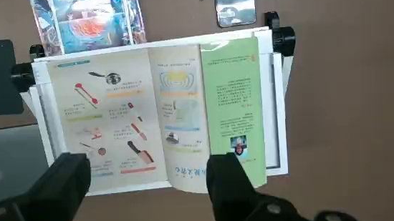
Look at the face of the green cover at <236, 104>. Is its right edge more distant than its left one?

yep

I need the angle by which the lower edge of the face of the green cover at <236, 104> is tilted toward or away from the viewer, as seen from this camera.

away by 16°

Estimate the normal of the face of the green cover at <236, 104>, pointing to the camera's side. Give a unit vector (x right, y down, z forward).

(0.25, 0.27, -0.93)

